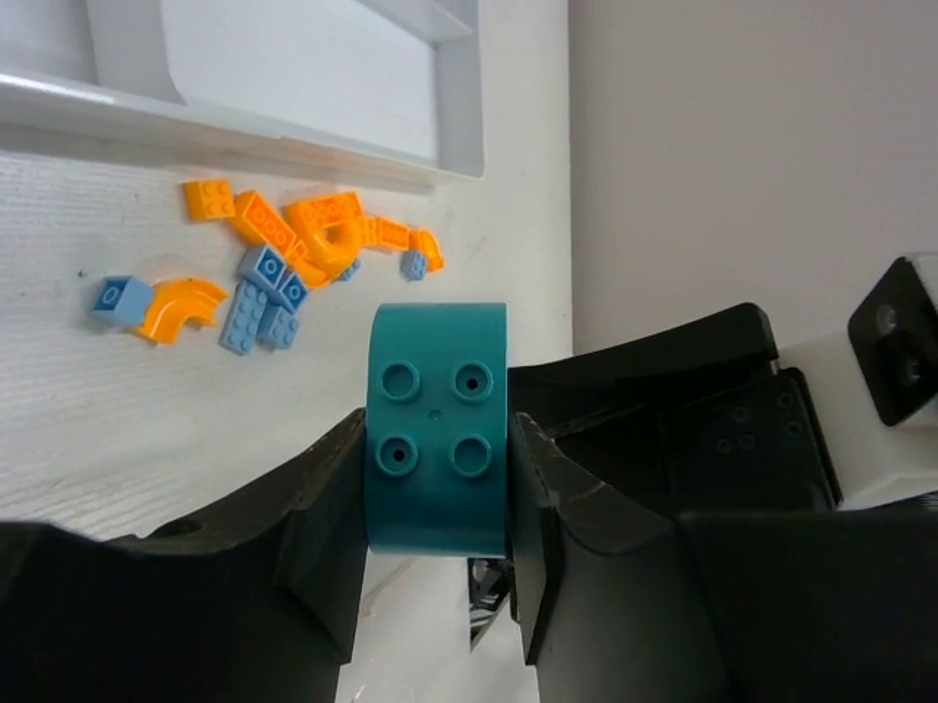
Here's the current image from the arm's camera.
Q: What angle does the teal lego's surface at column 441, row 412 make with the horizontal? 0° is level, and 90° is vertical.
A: 65°.
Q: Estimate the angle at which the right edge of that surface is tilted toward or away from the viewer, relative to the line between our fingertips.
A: Away from the viewer by 1°.
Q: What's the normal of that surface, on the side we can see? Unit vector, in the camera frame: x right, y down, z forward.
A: x=0.01, y=-0.22, z=-0.98
